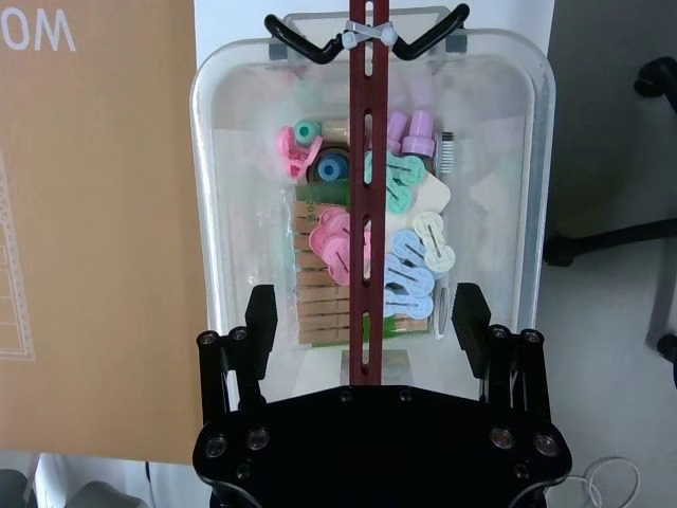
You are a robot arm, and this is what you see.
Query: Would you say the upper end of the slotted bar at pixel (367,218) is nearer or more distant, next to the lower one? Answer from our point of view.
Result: nearer
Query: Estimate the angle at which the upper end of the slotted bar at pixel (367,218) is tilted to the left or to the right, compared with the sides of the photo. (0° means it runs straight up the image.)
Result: right by 1 degree
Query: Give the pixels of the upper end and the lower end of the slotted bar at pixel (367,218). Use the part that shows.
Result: (369,40) and (365,384)
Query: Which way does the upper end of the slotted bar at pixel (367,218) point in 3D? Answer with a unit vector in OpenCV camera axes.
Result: [-0.01, -0.95, -0.32]
